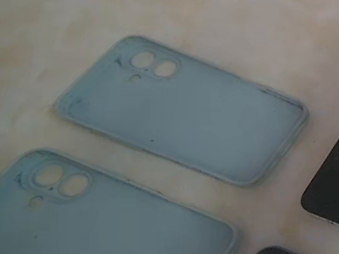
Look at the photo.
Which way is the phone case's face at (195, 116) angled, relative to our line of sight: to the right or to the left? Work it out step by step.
Normal (right, down, forward): [-0.44, -0.41, -0.80]
Result: left
